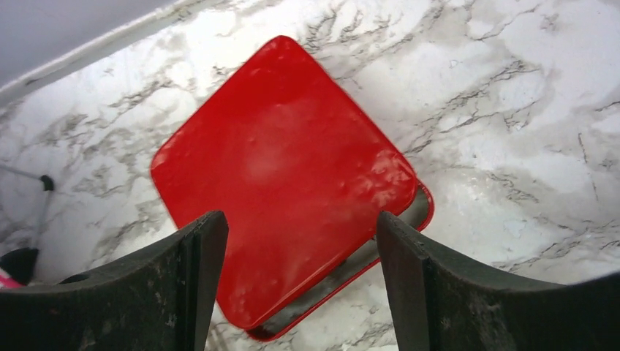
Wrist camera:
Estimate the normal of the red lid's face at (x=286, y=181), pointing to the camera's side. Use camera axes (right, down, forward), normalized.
x=-0.36, y=-0.14, z=-0.92
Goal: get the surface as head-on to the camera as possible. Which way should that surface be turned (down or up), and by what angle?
turn it down by 8°
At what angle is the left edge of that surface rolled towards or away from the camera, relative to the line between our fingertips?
away by 20°
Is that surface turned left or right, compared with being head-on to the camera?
left
